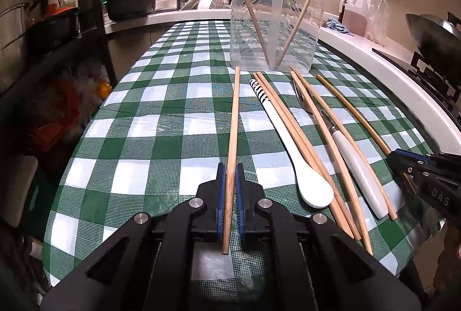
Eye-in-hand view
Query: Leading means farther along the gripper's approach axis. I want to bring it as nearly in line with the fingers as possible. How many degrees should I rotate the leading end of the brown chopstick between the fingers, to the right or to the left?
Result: Turn it 4 degrees left
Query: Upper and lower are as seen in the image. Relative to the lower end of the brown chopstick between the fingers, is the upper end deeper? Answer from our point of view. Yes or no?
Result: Yes
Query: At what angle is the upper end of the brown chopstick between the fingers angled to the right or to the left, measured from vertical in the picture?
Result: 4 degrees right
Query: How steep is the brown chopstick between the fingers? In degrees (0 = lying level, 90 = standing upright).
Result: 0 degrees
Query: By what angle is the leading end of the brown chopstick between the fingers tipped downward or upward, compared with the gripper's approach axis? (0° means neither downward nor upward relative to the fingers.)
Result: 26 degrees up
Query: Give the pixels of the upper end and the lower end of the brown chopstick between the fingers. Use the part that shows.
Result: 237,66 and 225,254
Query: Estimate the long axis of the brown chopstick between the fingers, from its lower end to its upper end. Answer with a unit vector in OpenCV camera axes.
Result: [0.06, -0.78, 0.62]
